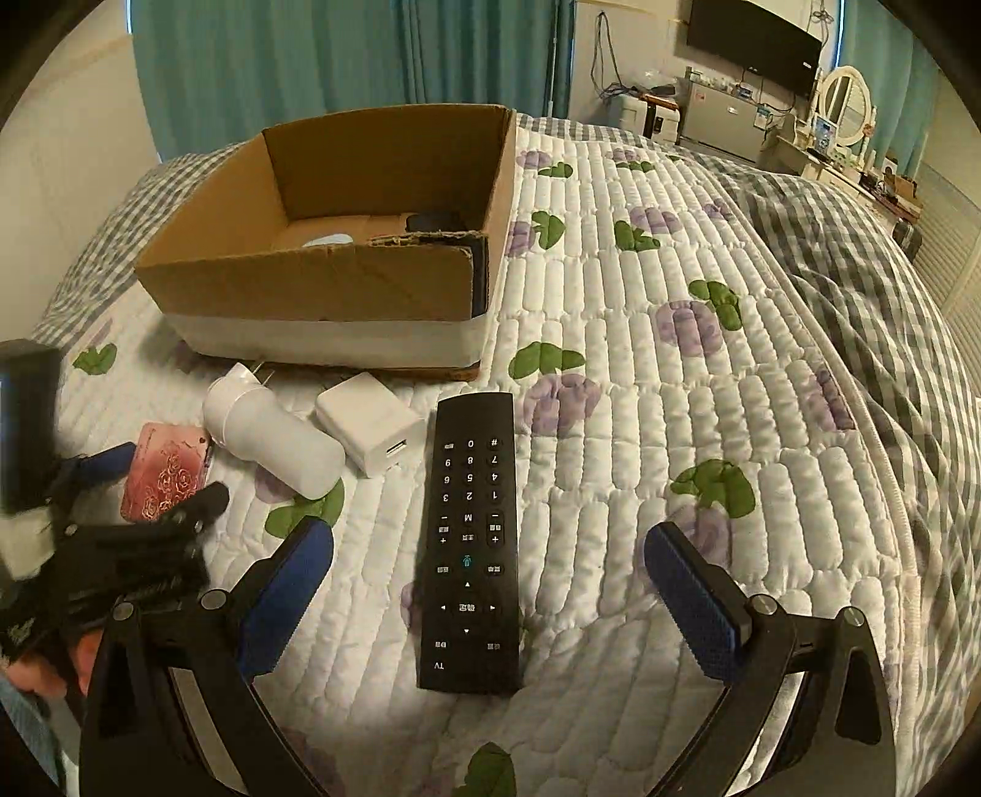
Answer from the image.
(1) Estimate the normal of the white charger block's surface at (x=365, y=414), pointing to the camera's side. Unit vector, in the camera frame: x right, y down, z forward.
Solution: x=0.12, y=-0.70, z=-0.71
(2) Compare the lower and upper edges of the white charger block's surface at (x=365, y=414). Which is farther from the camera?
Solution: The upper edge.
